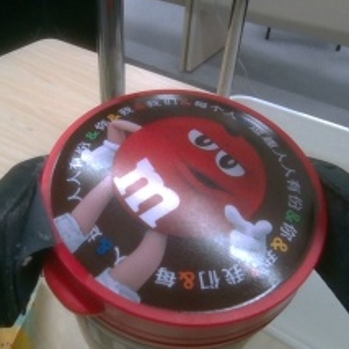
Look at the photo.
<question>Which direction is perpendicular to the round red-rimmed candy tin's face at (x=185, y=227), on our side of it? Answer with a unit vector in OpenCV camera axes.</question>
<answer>x=0.12, y=-0.56, z=-0.82</answer>
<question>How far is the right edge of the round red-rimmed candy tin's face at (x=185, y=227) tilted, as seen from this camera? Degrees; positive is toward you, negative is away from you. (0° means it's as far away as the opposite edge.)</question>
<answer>-9</answer>
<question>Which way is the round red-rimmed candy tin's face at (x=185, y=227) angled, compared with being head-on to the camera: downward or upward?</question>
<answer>Upward</answer>
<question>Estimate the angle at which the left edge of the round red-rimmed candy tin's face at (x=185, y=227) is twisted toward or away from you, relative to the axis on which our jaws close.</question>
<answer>2 deg toward me</answer>
